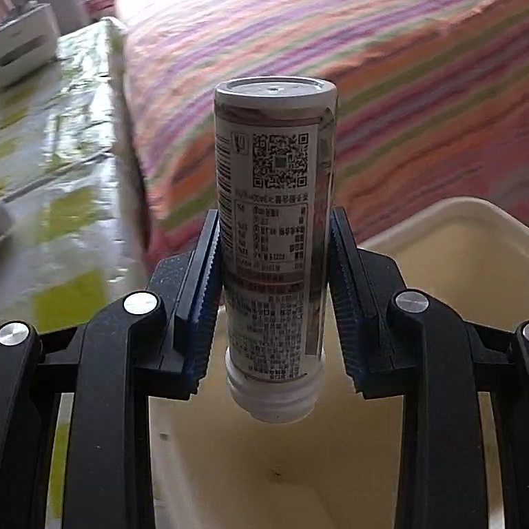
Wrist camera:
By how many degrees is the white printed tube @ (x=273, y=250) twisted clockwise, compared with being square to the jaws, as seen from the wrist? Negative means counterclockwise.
-1
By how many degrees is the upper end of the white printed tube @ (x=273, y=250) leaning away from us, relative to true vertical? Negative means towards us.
13
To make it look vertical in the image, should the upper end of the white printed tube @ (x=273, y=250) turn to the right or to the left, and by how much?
turn it to the right by 1 degree
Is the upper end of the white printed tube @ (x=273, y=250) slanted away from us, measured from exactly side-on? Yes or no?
no
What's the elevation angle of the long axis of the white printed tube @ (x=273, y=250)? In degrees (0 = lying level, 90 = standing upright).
69 degrees
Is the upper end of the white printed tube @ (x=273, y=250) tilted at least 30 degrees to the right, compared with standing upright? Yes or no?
no
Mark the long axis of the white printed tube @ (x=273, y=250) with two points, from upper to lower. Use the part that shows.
(x=270, y=77) and (x=275, y=421)
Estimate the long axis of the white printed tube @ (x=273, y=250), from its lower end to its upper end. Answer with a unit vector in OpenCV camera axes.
[-0.02, -0.83, -0.55]
